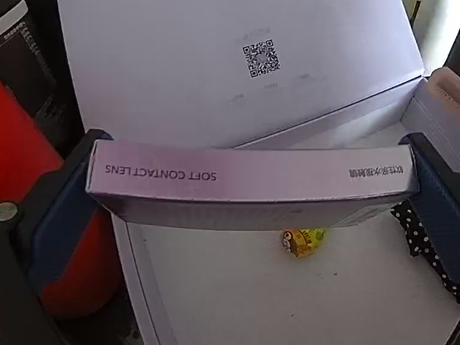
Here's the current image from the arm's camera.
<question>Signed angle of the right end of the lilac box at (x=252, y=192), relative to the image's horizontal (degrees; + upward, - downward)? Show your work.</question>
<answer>Ends: right (x=416, y=181); left (x=87, y=181)
Result: 0</answer>
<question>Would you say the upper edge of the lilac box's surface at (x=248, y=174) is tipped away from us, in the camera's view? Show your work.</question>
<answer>Normal (right, down, forward): (0.06, -0.31, -0.95)
Result: yes</answer>
